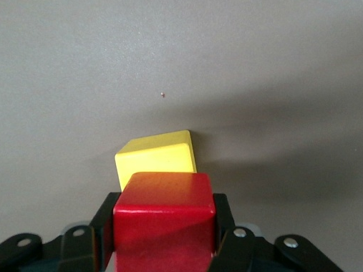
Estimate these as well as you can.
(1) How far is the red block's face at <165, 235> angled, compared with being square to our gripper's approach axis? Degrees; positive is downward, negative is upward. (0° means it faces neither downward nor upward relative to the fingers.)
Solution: 0
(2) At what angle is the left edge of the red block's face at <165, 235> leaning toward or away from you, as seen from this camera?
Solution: away from me by 5°
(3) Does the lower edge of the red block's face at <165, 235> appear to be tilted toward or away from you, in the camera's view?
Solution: away from me
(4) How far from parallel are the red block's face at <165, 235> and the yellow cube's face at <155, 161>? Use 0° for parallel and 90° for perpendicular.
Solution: 2°
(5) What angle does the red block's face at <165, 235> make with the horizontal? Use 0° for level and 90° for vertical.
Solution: 2°
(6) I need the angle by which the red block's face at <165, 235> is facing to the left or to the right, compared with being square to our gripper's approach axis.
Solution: 0°
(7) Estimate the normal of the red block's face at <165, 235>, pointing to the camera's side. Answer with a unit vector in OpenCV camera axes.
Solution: [-0.02, 0.21, -0.98]
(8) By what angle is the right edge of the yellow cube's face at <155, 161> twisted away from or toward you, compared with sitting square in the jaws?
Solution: toward me by 1°
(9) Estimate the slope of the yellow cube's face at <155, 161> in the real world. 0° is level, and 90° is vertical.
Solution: 3°
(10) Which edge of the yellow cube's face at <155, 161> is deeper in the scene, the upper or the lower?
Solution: the lower edge
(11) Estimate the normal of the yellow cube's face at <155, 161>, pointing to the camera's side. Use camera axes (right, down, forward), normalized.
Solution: [-0.03, 0.18, -0.98]
